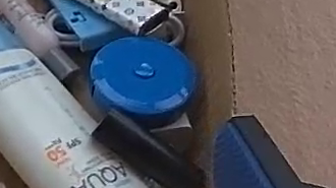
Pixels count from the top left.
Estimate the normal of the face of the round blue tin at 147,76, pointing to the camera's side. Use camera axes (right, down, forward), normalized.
x=0.15, y=-0.65, z=-0.75
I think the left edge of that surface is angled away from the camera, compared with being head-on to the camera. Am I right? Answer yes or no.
no
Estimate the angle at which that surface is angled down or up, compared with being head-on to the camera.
42 degrees up
